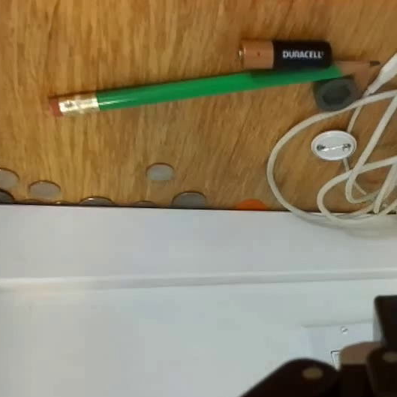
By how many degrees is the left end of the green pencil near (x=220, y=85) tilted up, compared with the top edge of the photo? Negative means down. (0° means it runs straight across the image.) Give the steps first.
Ends: left (x=48, y=106); right (x=378, y=66)
Result: -7
